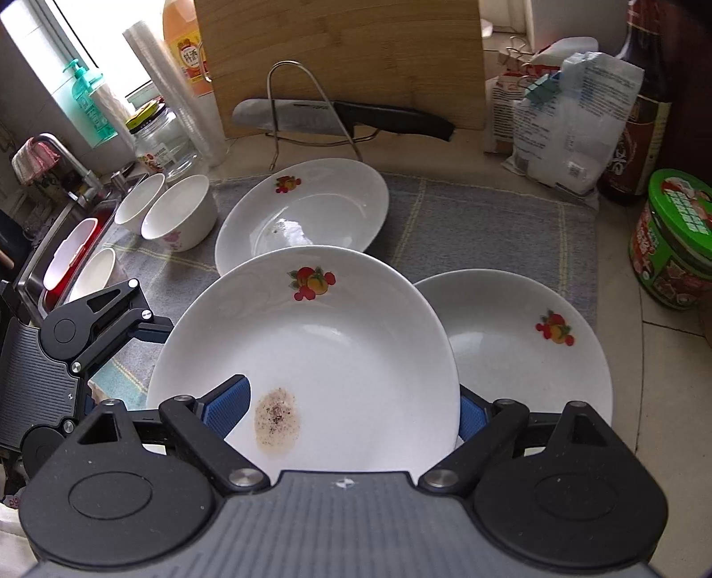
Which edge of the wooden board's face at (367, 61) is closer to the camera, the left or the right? Right
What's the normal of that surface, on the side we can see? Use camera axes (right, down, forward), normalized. [-0.42, 0.60, -0.68]
